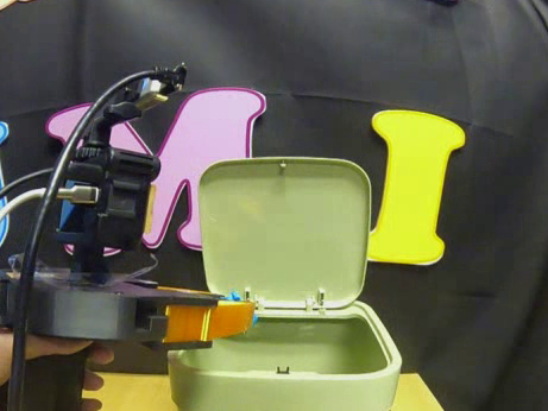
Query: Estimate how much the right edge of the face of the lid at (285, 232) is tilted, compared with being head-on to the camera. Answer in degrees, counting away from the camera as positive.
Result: -2
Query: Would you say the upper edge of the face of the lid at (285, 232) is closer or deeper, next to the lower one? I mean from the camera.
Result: closer
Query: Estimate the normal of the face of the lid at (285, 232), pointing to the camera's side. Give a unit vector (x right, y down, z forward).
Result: x=-0.06, y=0.14, z=-0.99
